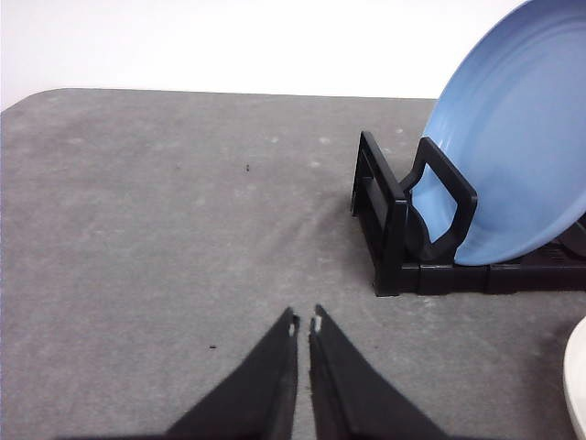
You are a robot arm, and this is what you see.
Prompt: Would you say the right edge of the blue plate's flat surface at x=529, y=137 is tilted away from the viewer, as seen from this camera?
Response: No.

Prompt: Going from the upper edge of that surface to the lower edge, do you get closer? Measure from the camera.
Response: Yes.

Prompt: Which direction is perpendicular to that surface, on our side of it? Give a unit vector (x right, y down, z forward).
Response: [-0.95, -0.25, -0.20]

